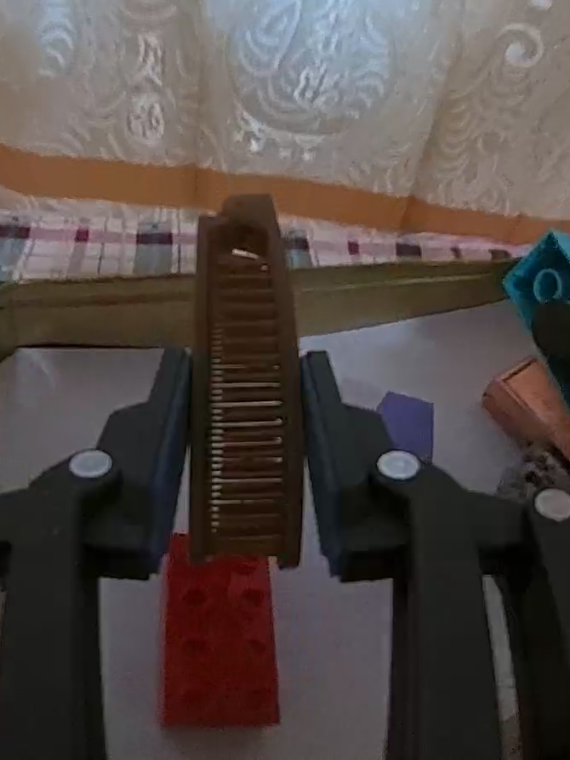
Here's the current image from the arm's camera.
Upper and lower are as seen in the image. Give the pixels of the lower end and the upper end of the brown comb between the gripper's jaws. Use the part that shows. 249,569 and 240,195
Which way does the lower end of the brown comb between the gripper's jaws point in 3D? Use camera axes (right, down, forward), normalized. x=0.06, y=0.91, z=-0.41
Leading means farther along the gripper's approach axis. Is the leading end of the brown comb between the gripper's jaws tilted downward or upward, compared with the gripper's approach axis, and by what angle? 34° up.
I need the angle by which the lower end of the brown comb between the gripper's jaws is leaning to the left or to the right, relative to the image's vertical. 1° right.
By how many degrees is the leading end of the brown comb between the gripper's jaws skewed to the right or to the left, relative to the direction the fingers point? 1° left.
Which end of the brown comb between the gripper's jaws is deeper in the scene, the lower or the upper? Upper.
